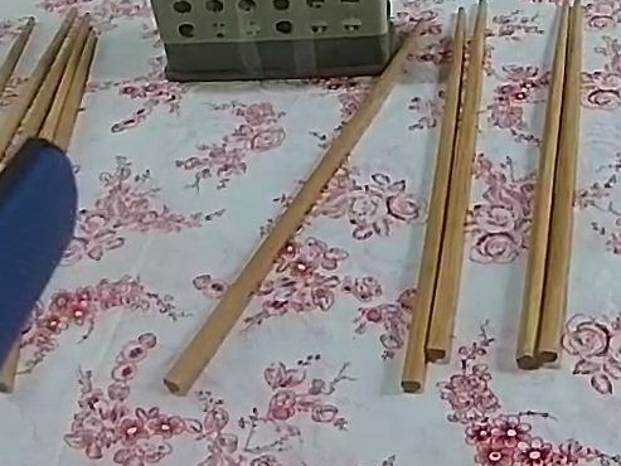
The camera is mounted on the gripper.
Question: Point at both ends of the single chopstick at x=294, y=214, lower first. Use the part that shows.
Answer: x=169, y=390 and x=418, y=33

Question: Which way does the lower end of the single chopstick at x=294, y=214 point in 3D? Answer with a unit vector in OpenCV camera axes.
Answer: x=-0.44, y=0.68, z=-0.59

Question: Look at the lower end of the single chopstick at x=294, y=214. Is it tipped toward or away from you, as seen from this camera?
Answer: toward me

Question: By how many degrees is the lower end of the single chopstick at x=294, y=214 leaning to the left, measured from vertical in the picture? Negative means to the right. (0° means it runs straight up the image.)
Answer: 35

